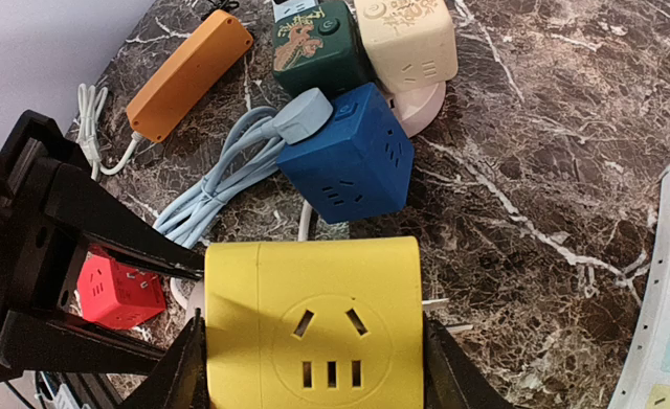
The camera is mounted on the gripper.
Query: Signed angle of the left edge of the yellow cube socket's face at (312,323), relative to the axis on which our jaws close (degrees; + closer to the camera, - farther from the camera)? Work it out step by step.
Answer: Normal (right, down, forward): [-0.03, -0.18, -0.98]
Line between the fingertips: [1.00, -0.01, 0.02]
Result: -3
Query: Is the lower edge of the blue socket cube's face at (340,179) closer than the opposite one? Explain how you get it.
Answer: Normal (right, down, forward): [-0.25, 0.72, -0.65]
Result: No
